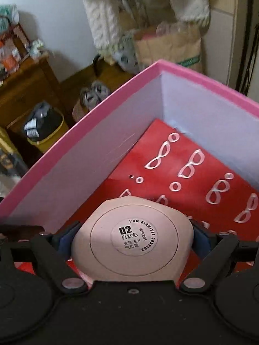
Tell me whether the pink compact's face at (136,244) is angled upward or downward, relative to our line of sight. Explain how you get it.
Normal (right, down, forward): [-0.04, -0.74, -0.68]
Result: upward
